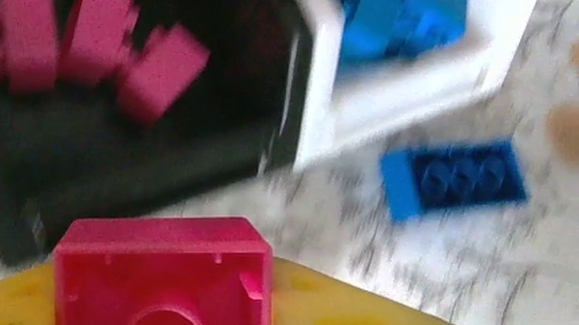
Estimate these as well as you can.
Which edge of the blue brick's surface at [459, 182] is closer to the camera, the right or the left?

Left.

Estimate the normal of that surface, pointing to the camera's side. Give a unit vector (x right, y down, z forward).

x=0.42, y=-0.18, z=-0.89

